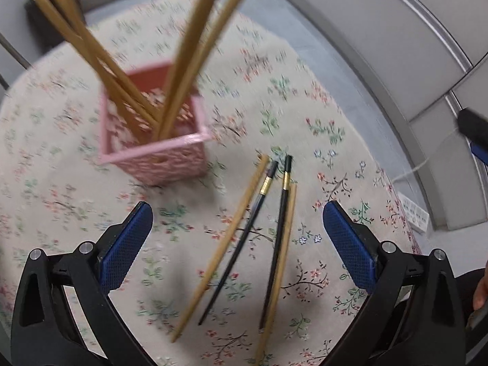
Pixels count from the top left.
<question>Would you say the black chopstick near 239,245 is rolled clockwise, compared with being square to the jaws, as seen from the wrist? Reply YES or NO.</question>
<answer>YES</answer>
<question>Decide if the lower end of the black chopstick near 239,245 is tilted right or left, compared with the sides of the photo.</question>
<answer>Left.</answer>
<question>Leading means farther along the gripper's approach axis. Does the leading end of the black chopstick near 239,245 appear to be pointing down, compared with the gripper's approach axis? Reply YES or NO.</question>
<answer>NO</answer>
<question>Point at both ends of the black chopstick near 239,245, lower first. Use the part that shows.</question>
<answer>199,325 and 276,161</answer>
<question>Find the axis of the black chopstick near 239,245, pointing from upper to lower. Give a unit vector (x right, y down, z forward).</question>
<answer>x=-0.40, y=0.88, z=-0.24</answer>
